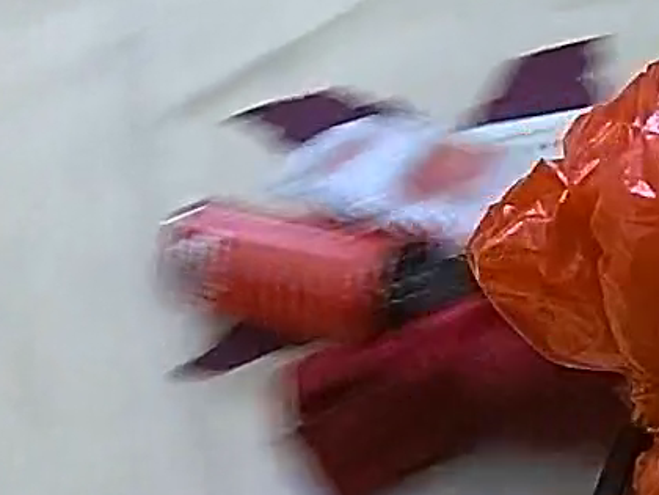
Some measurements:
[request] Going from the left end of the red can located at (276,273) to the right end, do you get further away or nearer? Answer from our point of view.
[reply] Nearer.
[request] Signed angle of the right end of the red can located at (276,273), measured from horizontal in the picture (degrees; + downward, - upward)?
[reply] 14
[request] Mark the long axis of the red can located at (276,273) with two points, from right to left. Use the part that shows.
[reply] (395,303) and (159,242)
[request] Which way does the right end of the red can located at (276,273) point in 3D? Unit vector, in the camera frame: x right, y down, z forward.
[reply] [0.86, 0.19, -0.47]
